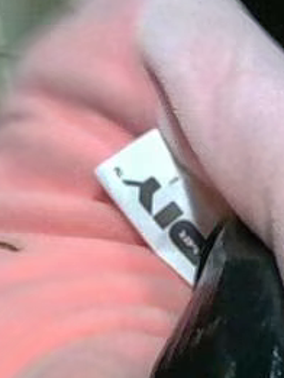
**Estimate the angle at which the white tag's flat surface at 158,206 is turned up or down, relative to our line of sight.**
18° up

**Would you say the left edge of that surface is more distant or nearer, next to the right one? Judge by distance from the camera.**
more distant

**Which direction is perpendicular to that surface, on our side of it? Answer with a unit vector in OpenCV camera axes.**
x=-0.32, y=-0.31, z=-0.89

